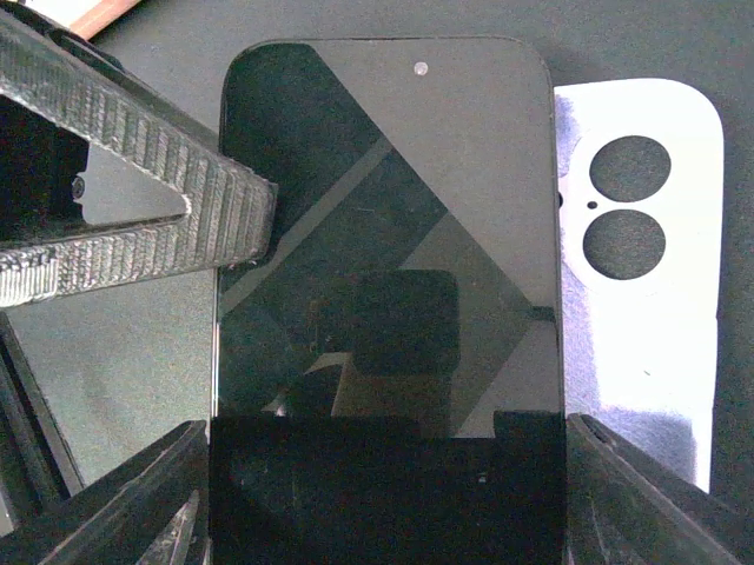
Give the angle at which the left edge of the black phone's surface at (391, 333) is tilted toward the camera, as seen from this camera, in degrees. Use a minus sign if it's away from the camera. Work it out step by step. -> Normal (right, down, forward): [-0.07, -0.13, -0.99]
Result: -2
